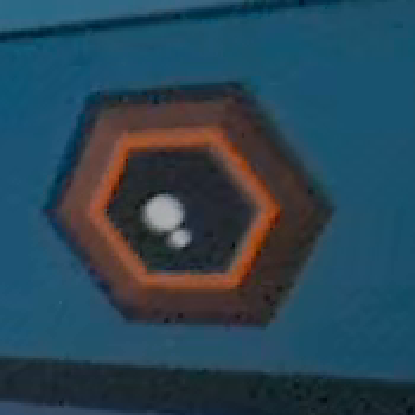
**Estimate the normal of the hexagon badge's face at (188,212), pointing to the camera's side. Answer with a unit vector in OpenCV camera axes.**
[-0.59, 0.50, -0.63]

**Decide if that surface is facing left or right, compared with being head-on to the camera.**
Left

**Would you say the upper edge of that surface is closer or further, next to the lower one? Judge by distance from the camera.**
Closer

